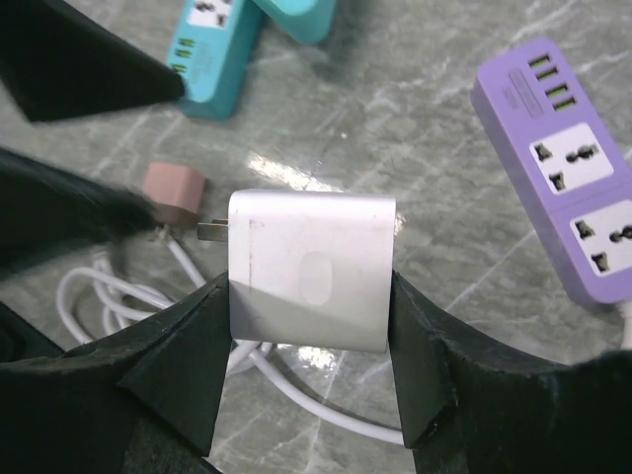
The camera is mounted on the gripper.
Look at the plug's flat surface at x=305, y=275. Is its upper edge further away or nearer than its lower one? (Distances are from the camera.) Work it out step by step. Normal (right, down, forward): [-0.18, 0.18, -0.97]
Result: nearer
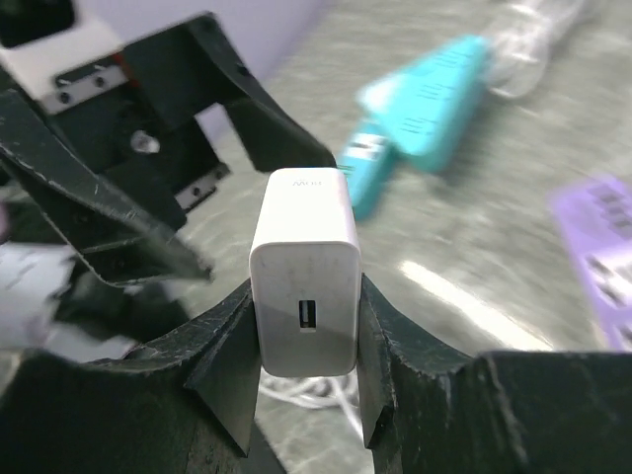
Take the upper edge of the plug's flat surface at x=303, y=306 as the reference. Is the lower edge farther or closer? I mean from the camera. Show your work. Normal (right, down, forward): [0.02, 0.46, -0.89]
Result: farther
